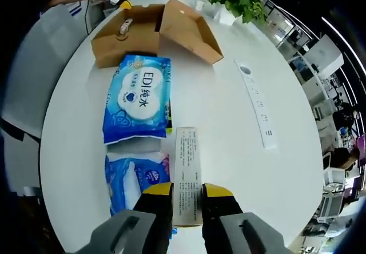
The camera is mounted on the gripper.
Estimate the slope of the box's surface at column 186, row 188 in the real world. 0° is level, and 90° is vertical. 24 degrees
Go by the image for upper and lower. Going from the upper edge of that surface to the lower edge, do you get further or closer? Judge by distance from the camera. Closer
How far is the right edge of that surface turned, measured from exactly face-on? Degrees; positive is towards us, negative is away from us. -2
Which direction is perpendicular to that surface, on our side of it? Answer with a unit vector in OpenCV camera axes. [0.02, -0.66, -0.76]
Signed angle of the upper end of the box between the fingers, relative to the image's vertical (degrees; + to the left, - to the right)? 0
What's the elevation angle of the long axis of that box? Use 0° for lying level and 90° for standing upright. 21 degrees
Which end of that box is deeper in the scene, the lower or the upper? Upper
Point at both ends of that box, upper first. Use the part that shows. column 187, row 127 and column 187, row 226
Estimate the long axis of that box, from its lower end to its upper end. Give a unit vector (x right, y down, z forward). [0.02, -0.75, 0.66]
